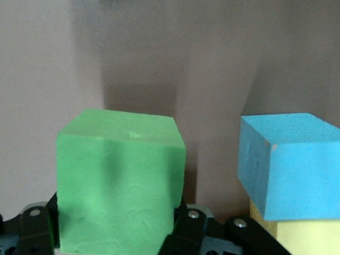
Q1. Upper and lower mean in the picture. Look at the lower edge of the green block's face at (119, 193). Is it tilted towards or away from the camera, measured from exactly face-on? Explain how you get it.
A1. Normal (right, down, forward): [0.12, 0.23, -0.96]
Result: away from the camera

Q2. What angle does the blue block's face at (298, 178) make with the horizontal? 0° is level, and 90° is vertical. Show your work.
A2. Normal (right, down, forward): [0.11, 0.36, -0.93]
Up: [0.15, 0.36, -0.92]
Result: 2°

